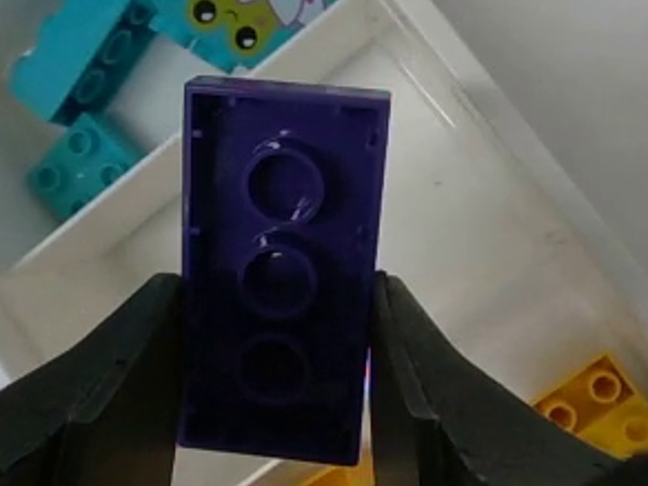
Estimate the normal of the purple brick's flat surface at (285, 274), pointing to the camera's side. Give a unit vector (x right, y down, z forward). [-0.03, 0.30, -0.95]
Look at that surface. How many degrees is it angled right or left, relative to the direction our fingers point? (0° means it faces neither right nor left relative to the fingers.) Left by 3°
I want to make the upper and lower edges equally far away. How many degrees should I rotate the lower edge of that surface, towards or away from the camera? Turn it towards the camera by 19°
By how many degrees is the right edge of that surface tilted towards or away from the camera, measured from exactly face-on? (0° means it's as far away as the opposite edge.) Towards by 5°
